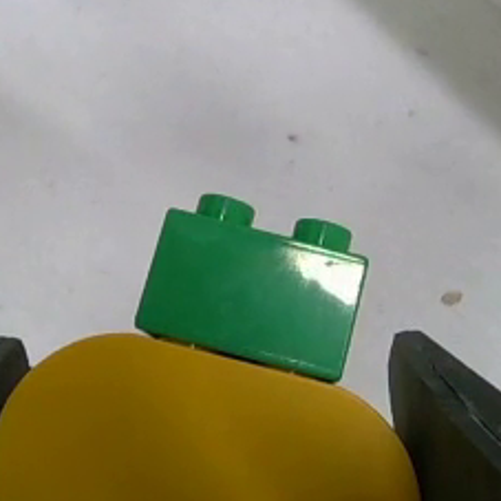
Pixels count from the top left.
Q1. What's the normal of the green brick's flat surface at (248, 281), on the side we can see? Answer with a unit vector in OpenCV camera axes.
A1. x=-0.04, y=-0.17, z=-0.98

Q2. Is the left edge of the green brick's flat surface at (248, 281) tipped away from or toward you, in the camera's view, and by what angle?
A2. away from me by 2 deg

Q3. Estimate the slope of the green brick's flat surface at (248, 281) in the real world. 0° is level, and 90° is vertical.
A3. 12 deg

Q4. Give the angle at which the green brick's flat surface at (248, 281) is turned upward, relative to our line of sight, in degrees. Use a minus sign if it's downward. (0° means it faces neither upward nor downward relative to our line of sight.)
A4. 8

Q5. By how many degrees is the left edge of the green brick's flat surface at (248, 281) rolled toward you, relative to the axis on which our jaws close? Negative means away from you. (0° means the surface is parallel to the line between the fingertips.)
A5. -2

